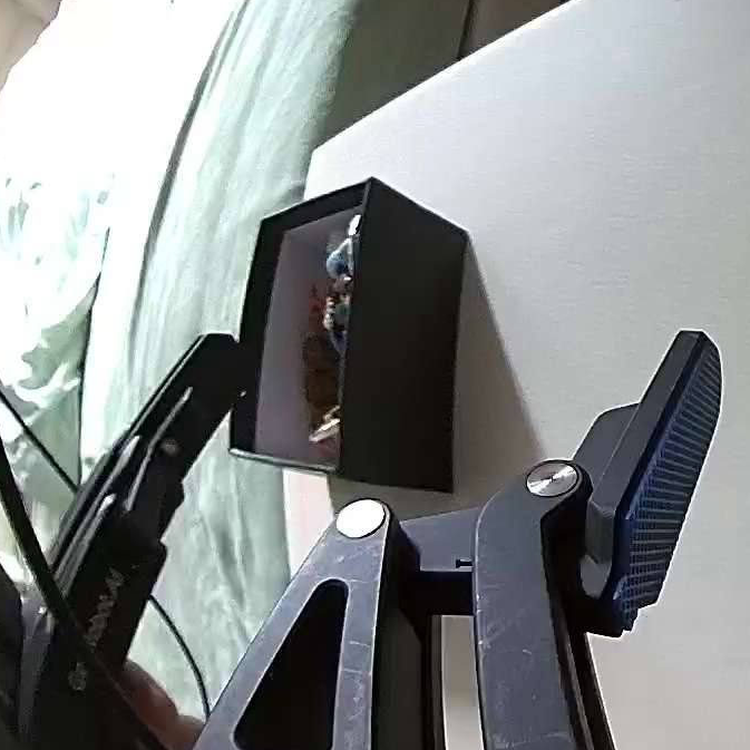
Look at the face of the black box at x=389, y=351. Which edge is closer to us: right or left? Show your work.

Normal (right, down, forward): x=0.60, y=-0.06, z=-0.79
Result: Left.

